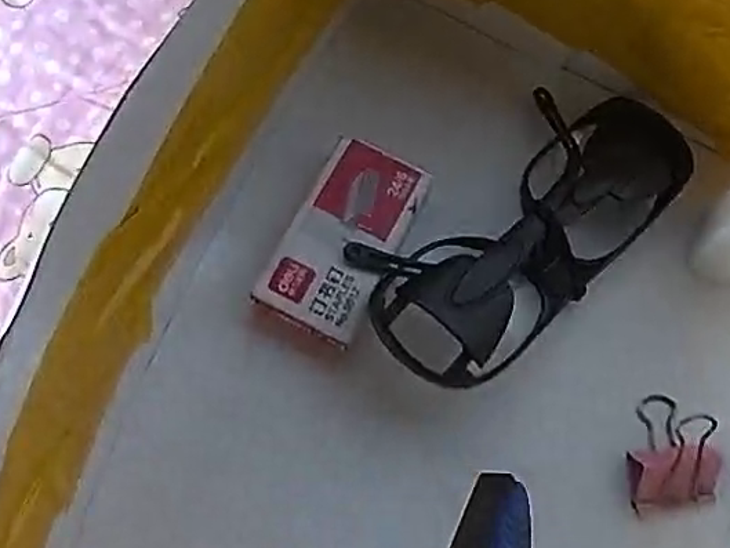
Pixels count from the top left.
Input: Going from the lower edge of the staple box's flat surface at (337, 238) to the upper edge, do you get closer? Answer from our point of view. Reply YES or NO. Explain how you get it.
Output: Normal (right, down, forward): x=0.06, y=-0.32, z=-0.94
Result: NO
